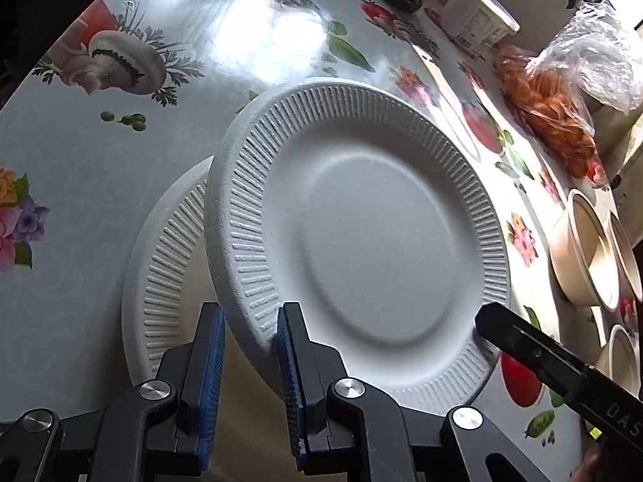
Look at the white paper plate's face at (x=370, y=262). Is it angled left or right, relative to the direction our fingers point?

Right

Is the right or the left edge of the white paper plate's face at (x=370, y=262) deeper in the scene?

Right

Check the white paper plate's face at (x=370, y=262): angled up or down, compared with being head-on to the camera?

Up

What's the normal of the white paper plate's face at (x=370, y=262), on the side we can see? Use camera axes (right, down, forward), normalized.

[0.51, -0.31, -0.81]

